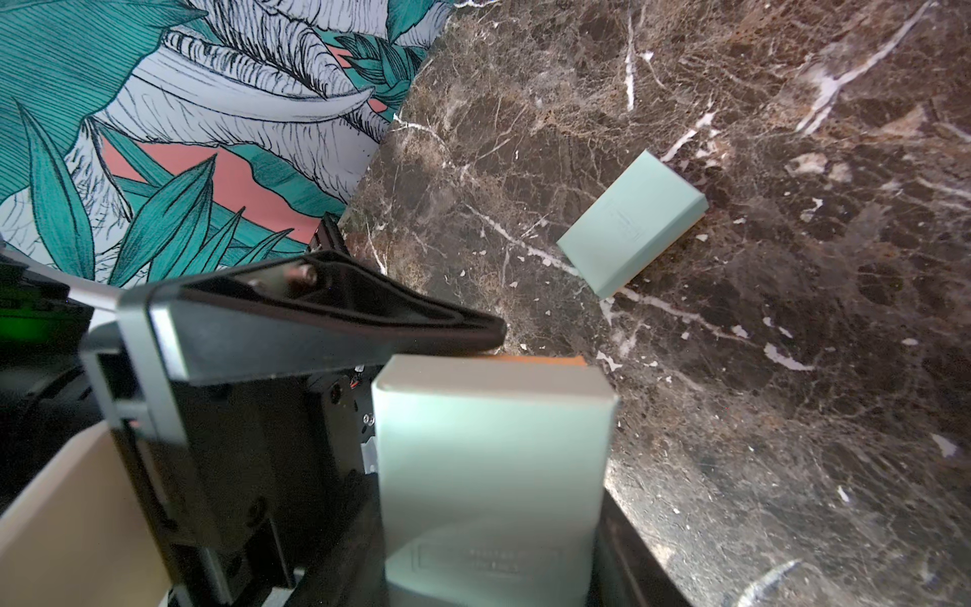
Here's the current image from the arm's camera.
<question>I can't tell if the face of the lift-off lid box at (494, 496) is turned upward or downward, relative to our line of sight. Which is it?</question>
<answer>Down.</answer>
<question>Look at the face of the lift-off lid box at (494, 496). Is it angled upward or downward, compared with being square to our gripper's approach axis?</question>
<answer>Up.</answer>
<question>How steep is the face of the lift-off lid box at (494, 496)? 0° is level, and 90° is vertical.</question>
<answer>45°.</answer>
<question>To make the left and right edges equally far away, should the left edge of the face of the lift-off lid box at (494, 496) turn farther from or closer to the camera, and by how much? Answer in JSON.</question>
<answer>{"turn": "closer", "degrees": 2}</answer>
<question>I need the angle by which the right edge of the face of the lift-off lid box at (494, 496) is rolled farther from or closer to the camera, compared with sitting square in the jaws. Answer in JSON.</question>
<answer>{"direction": "closer", "degrees": 3}</answer>
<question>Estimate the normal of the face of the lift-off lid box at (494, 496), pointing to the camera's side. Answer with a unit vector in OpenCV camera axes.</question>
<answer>[-0.05, 0.19, -0.98]</answer>
